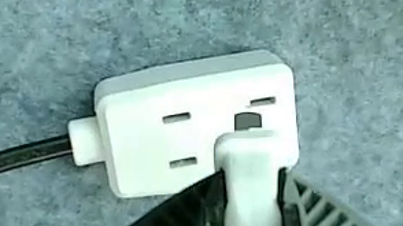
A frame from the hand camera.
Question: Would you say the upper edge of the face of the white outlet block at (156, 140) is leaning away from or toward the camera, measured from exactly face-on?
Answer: toward the camera

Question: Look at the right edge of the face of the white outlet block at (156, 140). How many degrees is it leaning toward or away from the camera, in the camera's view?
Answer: away from the camera by 4 degrees

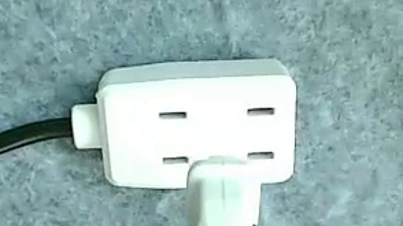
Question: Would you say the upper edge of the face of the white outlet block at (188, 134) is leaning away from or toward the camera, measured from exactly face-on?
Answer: toward the camera

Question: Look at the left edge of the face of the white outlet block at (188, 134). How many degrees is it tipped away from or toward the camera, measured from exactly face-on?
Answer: toward the camera by 2 degrees

